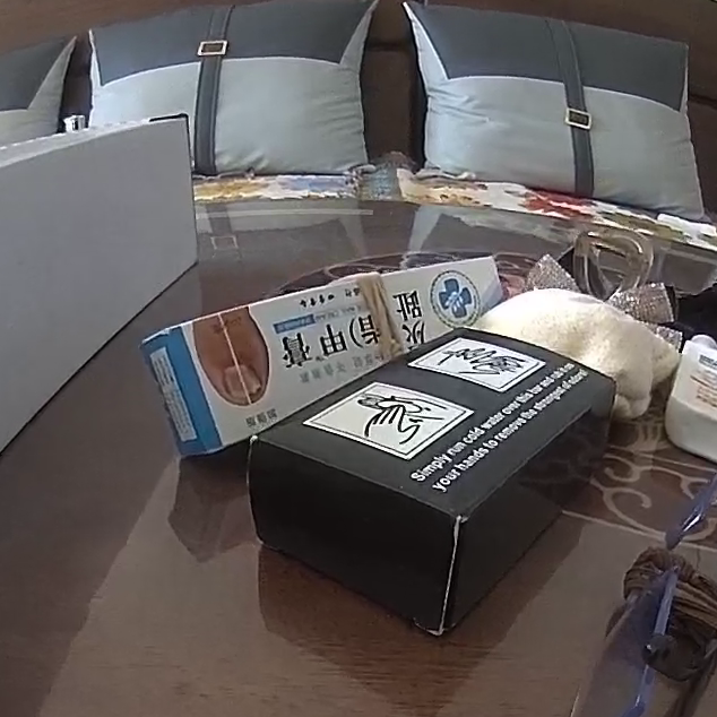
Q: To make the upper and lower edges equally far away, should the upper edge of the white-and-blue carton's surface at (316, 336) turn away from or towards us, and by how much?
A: Turn it towards us by 14°
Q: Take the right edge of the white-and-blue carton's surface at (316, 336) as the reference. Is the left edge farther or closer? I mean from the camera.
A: Closer
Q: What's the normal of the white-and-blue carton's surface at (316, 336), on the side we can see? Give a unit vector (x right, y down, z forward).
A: [0.55, -0.18, -0.81]
